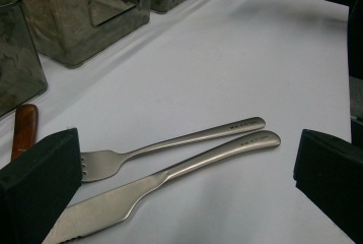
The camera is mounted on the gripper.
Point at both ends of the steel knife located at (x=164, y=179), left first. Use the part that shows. (x=40, y=238) and (x=273, y=127)
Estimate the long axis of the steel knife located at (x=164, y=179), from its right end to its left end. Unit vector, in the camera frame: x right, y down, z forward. x=-0.85, y=0.32, z=-0.42
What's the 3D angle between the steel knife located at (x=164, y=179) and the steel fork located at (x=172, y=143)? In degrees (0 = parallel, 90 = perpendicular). 7°
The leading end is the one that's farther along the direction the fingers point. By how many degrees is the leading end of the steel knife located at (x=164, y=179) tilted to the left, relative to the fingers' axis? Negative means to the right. -62
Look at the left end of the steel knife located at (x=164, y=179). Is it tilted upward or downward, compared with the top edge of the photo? downward
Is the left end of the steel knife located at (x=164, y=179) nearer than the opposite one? yes
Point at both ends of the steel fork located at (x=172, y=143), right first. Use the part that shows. (x=263, y=118) and (x=79, y=169)
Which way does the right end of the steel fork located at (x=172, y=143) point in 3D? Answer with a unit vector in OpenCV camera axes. x=0.90, y=-0.22, z=0.37
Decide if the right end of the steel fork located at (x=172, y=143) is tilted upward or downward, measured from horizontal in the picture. upward
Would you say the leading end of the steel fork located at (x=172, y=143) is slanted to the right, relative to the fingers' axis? yes
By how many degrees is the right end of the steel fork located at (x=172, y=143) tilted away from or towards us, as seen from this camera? 21° away from us
